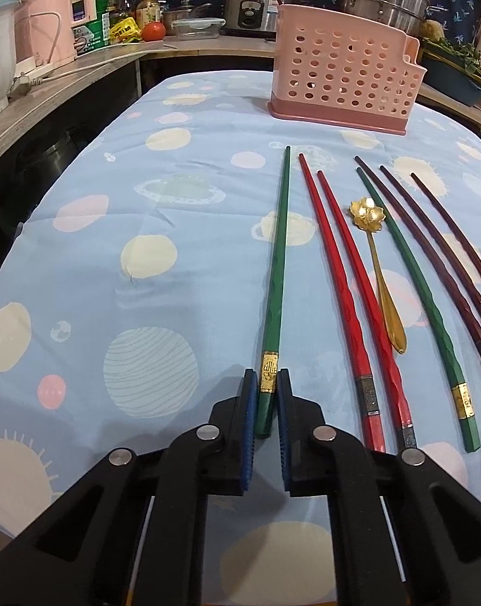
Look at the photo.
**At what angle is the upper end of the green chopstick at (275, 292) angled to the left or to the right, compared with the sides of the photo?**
5 degrees right.

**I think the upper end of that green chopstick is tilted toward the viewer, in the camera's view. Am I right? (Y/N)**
N

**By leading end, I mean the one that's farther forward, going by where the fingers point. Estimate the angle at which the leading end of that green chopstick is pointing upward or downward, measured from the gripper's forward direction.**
43 degrees up.

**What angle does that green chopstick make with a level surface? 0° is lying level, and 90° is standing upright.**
0 degrees.

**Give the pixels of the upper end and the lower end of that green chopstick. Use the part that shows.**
(287, 146) and (262, 438)

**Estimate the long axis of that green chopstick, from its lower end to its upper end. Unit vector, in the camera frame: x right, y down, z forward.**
[0.14, -0.85, 0.51]

